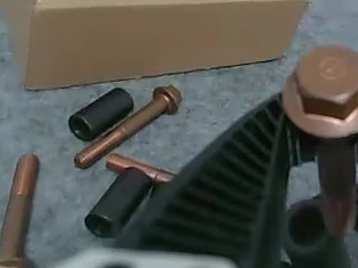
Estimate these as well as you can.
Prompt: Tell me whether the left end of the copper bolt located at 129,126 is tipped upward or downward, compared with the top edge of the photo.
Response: Down.

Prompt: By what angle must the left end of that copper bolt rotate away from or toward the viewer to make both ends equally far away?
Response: Turn it away from the viewer by 30 degrees.

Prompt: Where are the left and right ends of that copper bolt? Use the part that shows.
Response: 76,166 and 178,91

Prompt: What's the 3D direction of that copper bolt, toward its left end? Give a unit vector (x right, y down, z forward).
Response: [-0.64, 0.54, -0.54]

